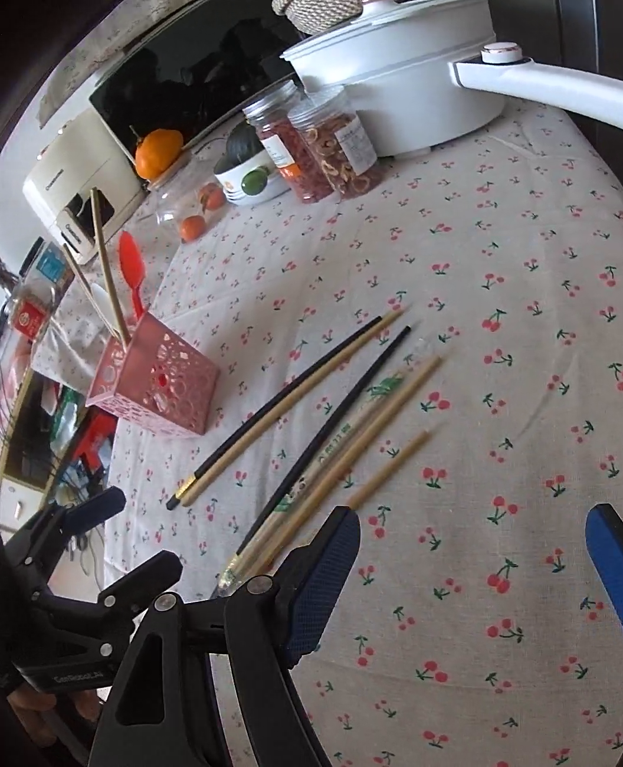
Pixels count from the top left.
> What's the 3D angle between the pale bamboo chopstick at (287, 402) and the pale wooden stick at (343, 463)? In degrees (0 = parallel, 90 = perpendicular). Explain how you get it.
Ends: left (182, 505); right (403, 310)
Axis, right to left (right, down, forward): [-0.76, 0.61, 0.21]
Other ends: upper (439, 356); lower (254, 574)
Other axis, lower to upper: [0.67, -0.74, -0.06]
Result: 12 deg.
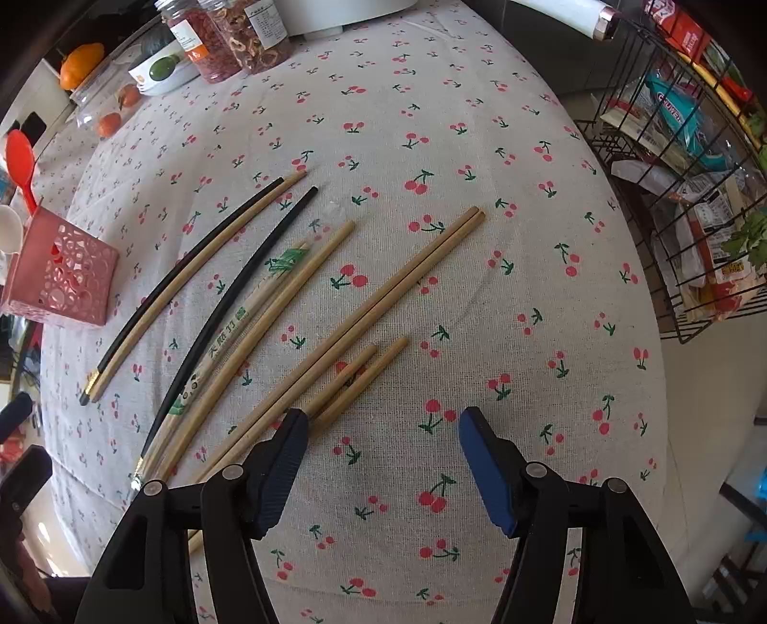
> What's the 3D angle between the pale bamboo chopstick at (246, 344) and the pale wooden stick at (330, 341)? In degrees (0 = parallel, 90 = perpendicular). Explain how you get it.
Ends: upper (354, 221); lower (159, 480)
Axis, lower to upper (right, down, forward): [0.65, -0.75, 0.12]
Other ends: right (477, 208); left (192, 481)
Other axis, left to right: [0.73, -0.68, 0.12]
Result: 6 deg.
